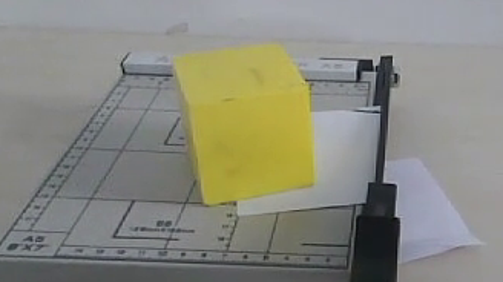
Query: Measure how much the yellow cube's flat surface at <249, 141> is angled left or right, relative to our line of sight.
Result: 15 degrees right
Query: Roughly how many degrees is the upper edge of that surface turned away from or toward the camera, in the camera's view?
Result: 27 degrees toward
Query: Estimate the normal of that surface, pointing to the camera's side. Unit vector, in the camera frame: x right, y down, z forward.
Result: x=0.24, y=0.43, z=-0.87
